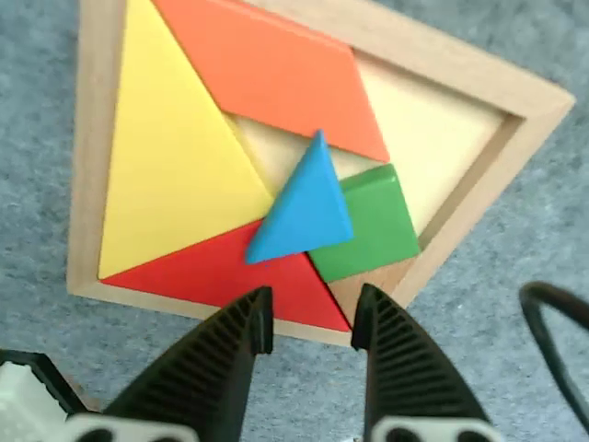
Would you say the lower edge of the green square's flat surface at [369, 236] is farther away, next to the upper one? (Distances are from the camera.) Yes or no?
yes
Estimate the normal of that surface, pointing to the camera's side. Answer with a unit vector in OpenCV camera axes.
(0.02, 0.62, -0.78)
